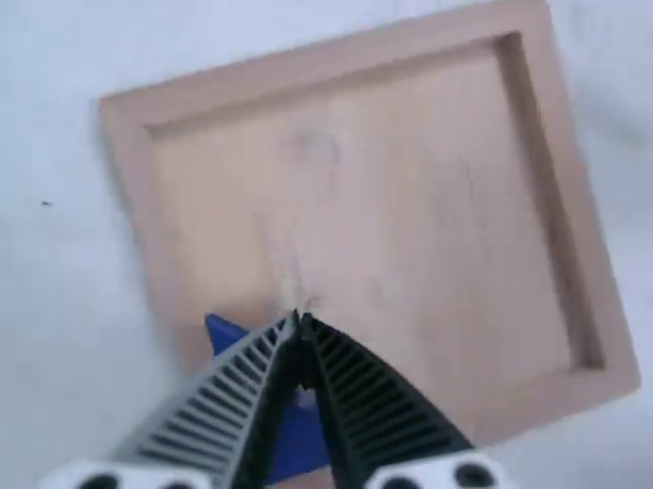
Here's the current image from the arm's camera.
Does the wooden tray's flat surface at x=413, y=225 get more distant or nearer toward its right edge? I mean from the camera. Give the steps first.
Normal (right, down, forward): [0.12, 0.02, -0.99]
Result: More distant
